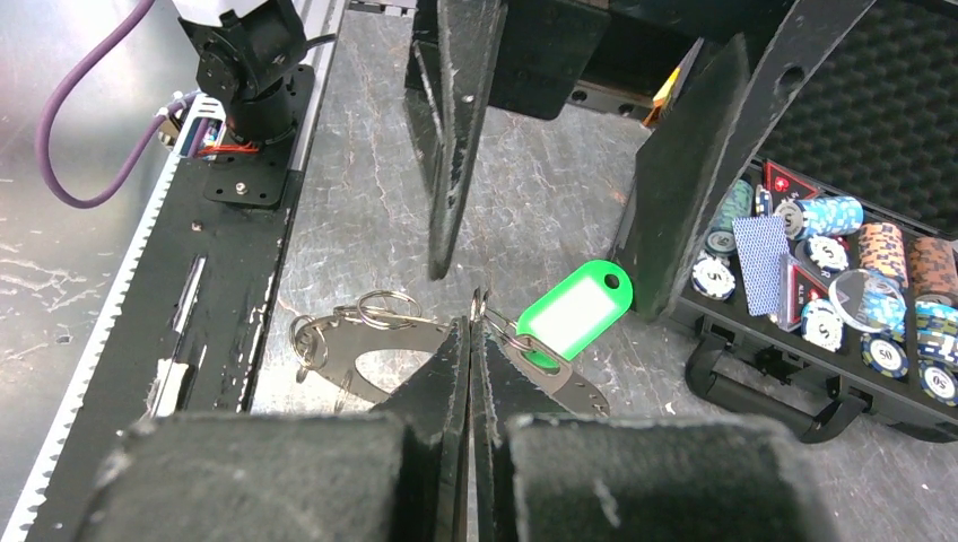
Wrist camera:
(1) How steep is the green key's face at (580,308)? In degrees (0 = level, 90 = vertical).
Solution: 5°.
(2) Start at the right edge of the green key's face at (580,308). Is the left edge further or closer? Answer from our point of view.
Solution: Closer.
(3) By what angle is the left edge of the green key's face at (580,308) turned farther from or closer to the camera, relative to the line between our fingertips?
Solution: Closer by 9°.
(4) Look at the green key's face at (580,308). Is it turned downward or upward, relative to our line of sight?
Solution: Up.
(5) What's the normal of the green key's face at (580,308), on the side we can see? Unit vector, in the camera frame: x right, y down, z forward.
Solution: x=0.17, y=-0.40, z=-0.90
